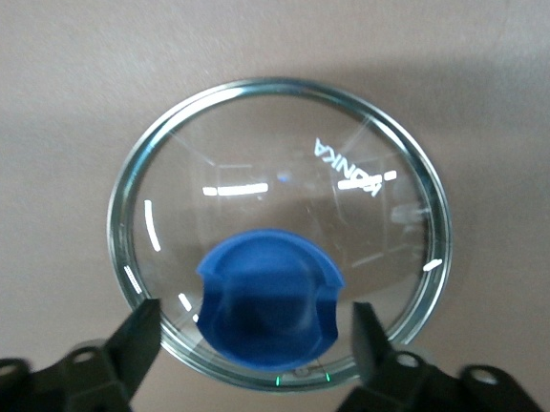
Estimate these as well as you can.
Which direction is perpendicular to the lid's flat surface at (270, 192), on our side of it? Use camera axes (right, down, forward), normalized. [-0.07, 0.31, -0.95]
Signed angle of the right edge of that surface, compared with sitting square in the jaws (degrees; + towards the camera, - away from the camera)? 3
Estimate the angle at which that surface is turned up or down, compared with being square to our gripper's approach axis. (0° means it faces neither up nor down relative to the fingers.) Down by 10°.
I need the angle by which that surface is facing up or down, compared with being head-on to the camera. Down by 16°.
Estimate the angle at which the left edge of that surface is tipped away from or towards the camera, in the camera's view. Away from the camera by 5°.
